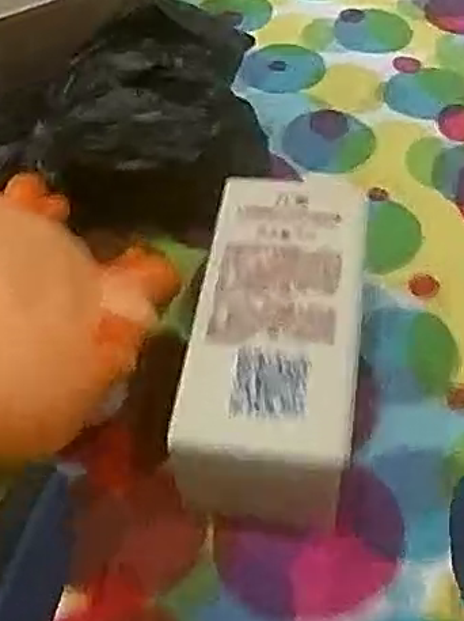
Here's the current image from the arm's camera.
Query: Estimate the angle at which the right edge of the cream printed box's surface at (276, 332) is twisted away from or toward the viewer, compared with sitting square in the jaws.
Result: toward by 1°
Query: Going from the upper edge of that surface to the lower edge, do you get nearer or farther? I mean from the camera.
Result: nearer
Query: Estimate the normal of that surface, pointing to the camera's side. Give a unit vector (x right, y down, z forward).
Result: x=-0.04, y=-0.58, z=-0.82
